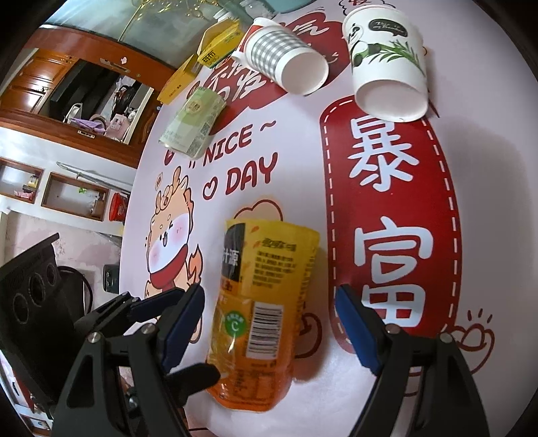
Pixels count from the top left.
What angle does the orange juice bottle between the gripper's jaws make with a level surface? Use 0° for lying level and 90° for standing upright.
0°
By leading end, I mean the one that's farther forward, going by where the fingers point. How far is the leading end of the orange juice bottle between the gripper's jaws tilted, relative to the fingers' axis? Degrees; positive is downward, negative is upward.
-69
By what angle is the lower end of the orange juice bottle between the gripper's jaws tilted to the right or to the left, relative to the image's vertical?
8° to the left
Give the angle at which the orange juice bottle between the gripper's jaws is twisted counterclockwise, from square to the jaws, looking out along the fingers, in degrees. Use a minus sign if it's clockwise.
-8
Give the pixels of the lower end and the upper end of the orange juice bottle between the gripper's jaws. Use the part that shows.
246,411 and 272,220
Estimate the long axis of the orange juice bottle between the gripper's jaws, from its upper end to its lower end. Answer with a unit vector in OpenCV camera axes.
[-0.14, 0.98, -0.17]
